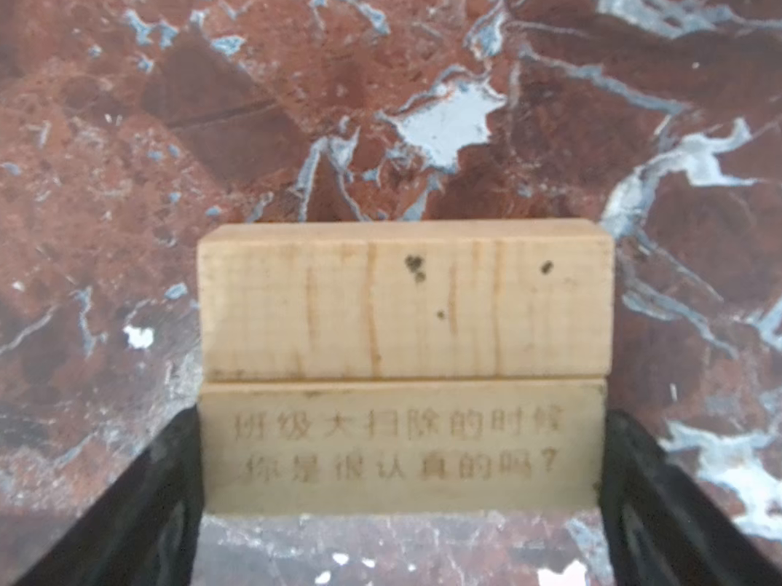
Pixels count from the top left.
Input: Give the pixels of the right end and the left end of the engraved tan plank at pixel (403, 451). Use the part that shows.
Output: (616, 447) and (190, 454)
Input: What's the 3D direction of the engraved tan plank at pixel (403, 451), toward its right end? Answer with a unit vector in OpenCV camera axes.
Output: x=1.00, y=-0.01, z=-0.02
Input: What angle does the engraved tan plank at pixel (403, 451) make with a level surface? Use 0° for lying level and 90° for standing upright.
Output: 1 degree
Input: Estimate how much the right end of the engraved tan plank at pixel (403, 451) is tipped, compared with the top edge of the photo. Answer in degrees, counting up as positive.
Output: 1
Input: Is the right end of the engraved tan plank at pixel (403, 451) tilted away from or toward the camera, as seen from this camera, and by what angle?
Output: 0 degrees
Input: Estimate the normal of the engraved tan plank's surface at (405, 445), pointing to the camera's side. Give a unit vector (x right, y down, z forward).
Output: x=-0.01, y=0.35, z=-0.94
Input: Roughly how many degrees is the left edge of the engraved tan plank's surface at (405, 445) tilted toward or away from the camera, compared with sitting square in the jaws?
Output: away by 1 degree
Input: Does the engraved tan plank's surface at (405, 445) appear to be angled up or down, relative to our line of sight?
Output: down
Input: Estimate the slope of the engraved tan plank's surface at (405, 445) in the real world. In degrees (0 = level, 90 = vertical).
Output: 1 degree
